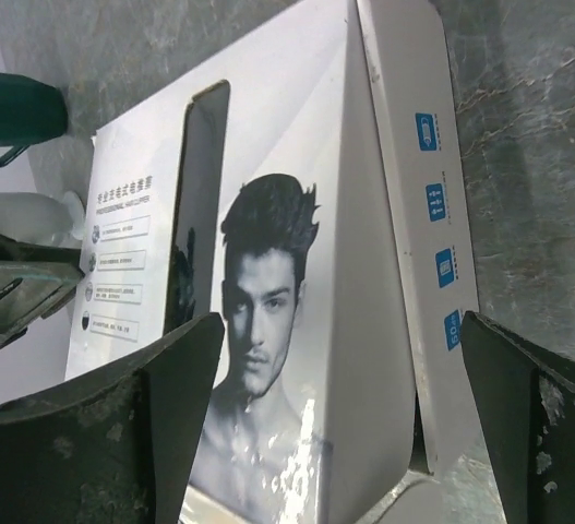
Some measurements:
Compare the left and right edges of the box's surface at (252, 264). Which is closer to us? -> the right edge
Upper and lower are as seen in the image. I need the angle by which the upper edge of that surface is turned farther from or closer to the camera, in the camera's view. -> 7 degrees farther from the camera
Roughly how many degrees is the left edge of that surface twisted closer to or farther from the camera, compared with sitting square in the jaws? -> 40 degrees farther from the camera
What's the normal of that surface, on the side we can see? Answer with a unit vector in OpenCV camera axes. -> (-0.74, -0.08, -0.67)
